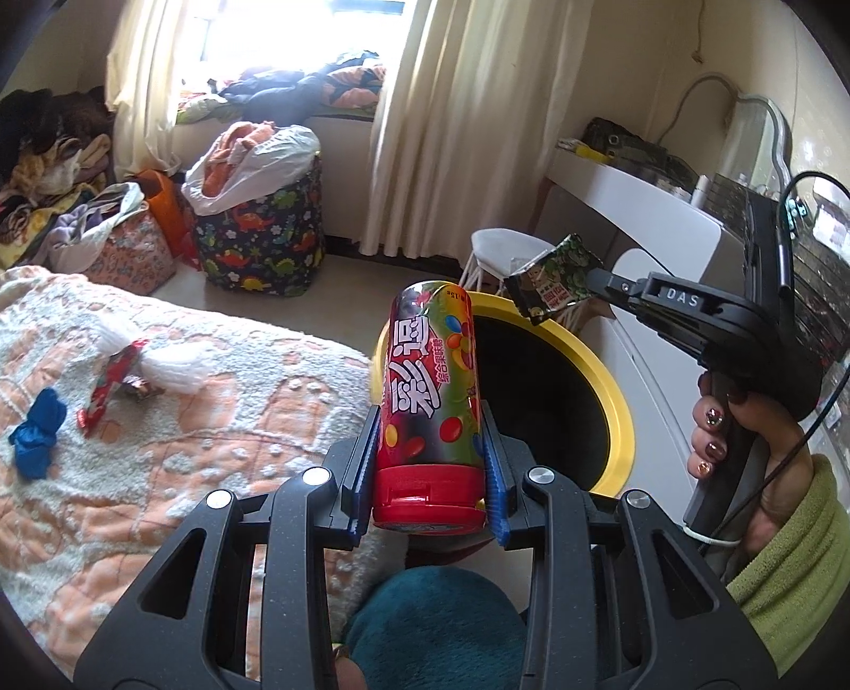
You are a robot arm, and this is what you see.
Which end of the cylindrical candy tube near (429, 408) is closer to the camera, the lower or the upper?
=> Lower
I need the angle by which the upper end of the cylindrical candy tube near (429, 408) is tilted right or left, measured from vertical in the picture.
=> 2 deg right
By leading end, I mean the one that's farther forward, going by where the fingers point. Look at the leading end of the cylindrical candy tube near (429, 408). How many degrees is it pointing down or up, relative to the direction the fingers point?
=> 41 deg up
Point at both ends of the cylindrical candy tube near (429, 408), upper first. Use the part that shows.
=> (432, 280) and (425, 533)
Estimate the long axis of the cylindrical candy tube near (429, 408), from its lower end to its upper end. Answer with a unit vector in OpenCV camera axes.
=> (0.03, -0.85, 0.53)
